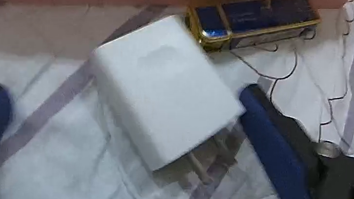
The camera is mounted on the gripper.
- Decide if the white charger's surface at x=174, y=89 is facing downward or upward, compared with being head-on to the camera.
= up
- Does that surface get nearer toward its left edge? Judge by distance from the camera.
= yes
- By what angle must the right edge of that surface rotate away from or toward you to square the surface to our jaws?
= turn it toward me by 6°
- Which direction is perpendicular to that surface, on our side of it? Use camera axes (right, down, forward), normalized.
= x=0.28, y=-0.32, z=-0.91
